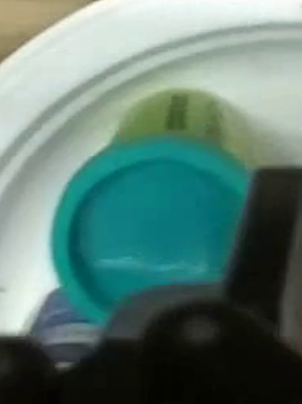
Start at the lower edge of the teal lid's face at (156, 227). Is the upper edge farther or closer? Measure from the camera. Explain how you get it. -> Normal (right, down, forward): x=-0.15, y=0.38, z=-0.91
Result: closer
